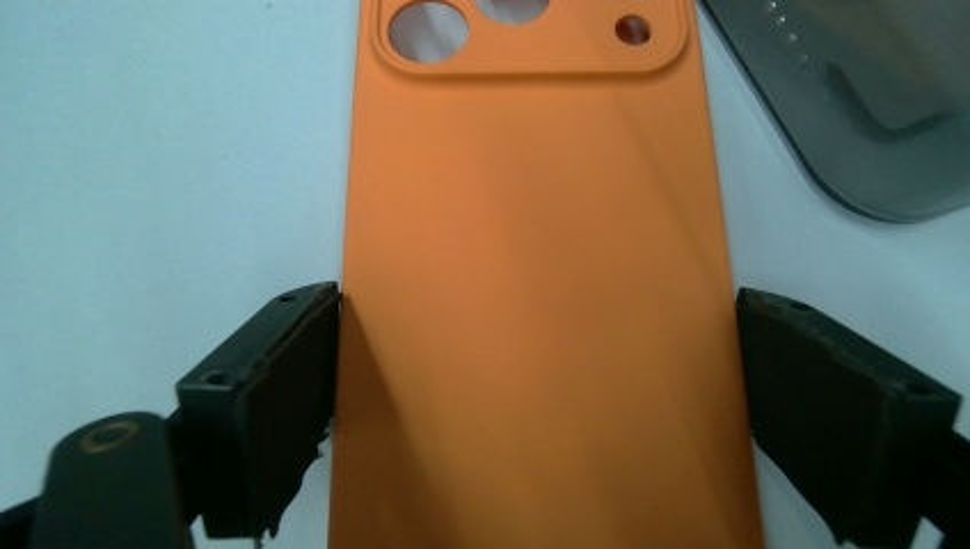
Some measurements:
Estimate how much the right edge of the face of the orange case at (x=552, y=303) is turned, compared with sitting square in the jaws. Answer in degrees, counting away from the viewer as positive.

-1

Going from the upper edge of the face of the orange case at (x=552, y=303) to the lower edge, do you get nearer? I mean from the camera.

yes

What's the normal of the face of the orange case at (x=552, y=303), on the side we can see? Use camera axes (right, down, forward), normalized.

[-0.01, -0.24, -0.97]

